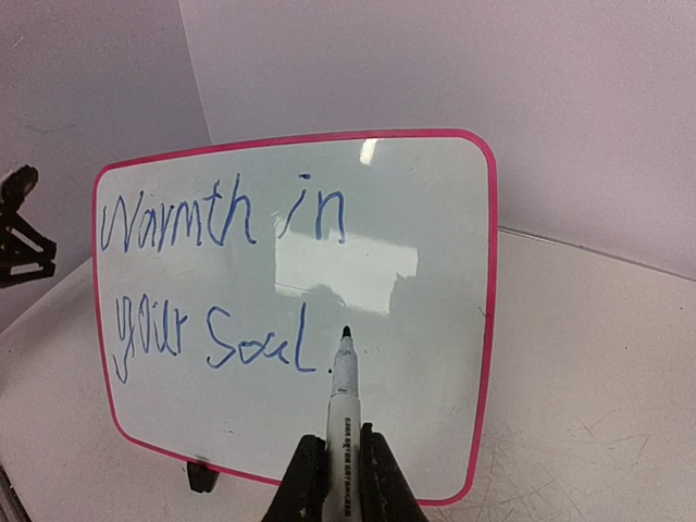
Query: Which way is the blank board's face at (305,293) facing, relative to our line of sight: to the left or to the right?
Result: Left.
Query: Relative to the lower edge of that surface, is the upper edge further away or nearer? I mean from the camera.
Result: Nearer.
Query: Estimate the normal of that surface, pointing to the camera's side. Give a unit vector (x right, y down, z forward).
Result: [-0.21, 0.10, -0.97]
